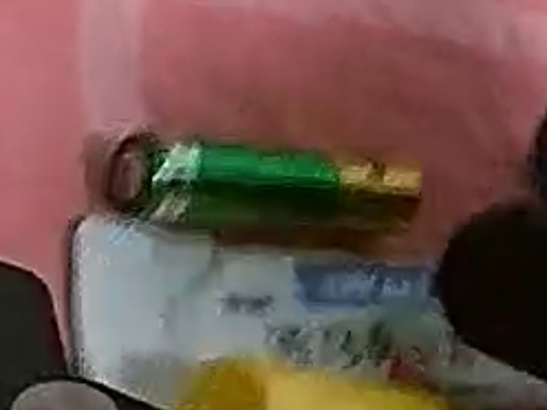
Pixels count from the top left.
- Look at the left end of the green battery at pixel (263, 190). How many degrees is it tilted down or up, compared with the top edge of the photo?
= Up by 5 degrees.
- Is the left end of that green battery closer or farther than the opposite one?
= Closer.
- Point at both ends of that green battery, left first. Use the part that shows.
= (105, 174) and (421, 203)
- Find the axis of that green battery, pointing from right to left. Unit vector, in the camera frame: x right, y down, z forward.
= (-0.80, -0.08, -0.59)
